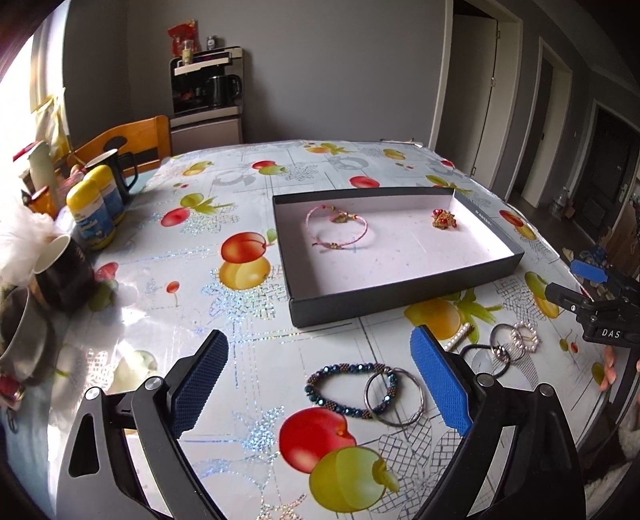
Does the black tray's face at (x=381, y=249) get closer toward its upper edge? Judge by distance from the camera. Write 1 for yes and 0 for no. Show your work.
Normal (right, down, forward): x=0.03, y=-0.73, z=-0.69
Result: 0
